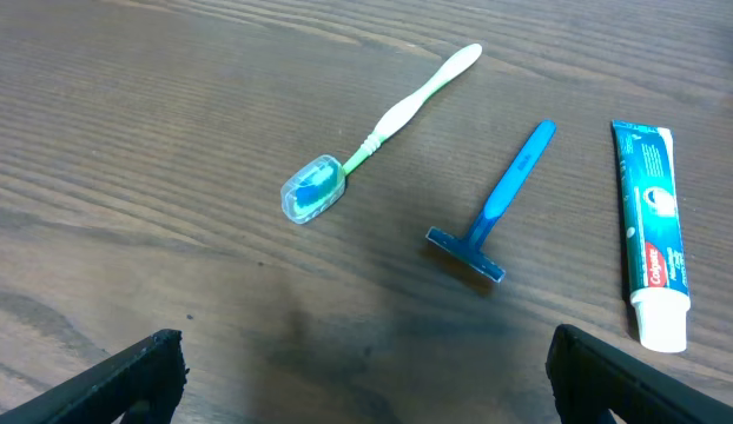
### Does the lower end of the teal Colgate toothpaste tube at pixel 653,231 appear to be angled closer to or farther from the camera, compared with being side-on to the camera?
closer

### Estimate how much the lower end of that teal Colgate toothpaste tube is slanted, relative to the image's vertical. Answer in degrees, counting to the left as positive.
-6

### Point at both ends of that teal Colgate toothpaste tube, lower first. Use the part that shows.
666,352 and 640,115

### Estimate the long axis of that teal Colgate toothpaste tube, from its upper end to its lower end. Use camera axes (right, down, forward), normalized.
x=-0.30, y=0.79, z=-0.53

